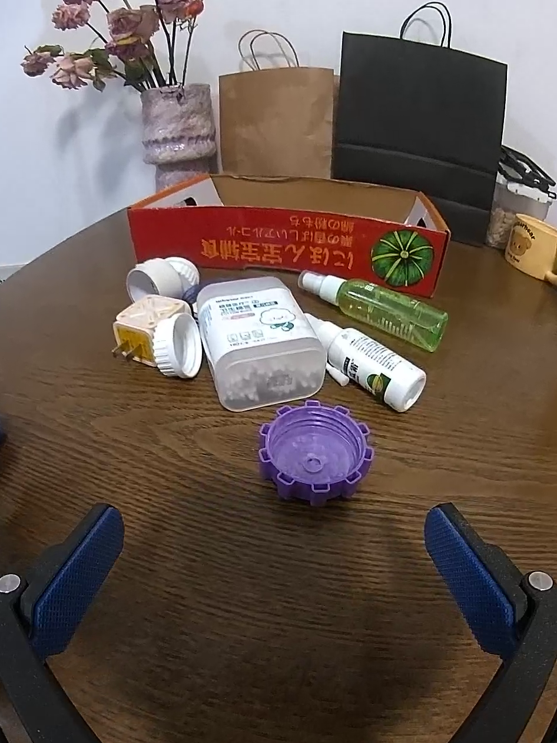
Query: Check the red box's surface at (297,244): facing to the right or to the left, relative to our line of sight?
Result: Left
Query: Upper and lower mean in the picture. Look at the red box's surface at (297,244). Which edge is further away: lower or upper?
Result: Lower
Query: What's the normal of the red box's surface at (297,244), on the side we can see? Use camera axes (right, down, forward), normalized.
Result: (-0.23, 0.66, -0.72)
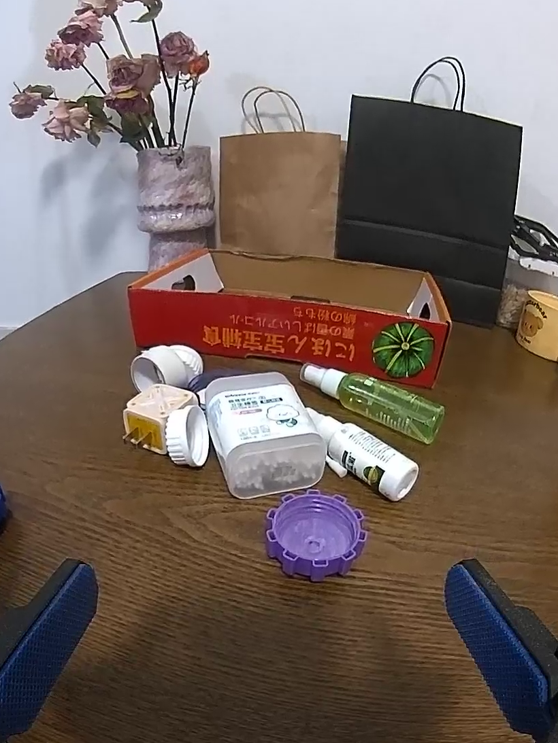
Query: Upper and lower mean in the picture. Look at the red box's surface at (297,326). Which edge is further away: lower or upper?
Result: Lower
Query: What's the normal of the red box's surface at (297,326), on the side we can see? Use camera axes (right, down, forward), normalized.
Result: (-0.23, 0.49, -0.84)
